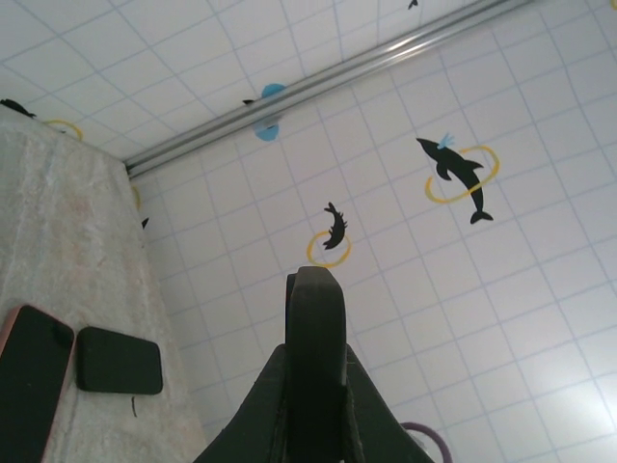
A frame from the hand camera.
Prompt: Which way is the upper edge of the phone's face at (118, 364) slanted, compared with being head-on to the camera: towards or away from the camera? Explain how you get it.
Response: Normal (right, down, forward): x=0.94, y=-0.33, z=-0.11
Result: Away.

